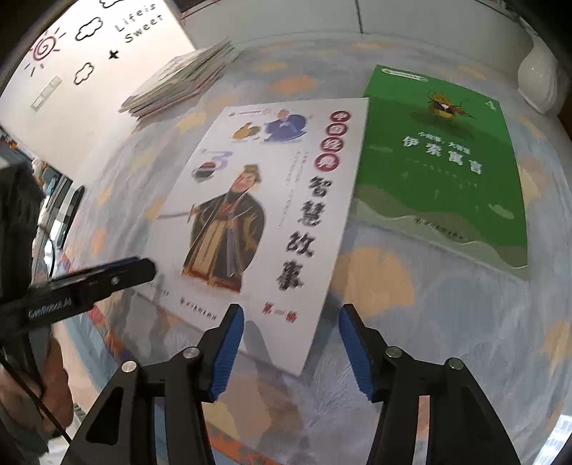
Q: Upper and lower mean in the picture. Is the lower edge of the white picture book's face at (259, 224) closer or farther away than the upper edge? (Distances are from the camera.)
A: closer
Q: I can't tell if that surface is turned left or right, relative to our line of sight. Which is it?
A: left
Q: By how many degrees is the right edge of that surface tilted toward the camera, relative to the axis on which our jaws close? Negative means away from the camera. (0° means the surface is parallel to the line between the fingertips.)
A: 16
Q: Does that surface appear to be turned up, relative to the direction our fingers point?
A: yes
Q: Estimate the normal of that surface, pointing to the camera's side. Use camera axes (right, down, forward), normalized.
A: x=-0.28, y=-0.40, z=-0.87
